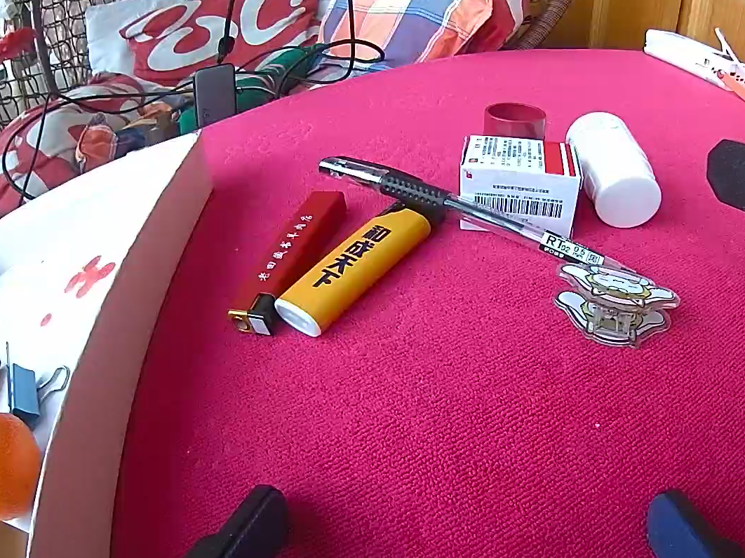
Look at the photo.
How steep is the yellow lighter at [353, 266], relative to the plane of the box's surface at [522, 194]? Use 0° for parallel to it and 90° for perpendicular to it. 65°
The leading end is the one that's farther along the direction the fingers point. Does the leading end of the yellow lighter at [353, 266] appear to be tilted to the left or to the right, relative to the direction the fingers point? Right
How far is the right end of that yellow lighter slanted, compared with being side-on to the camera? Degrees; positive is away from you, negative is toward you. 31
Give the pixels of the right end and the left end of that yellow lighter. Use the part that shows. [421, 211] and [288, 325]
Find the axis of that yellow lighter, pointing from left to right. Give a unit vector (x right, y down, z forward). [0.64, -0.58, 0.51]
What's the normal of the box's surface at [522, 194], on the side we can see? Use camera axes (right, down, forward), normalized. [-0.26, 0.66, -0.70]
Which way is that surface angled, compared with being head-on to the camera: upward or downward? Down
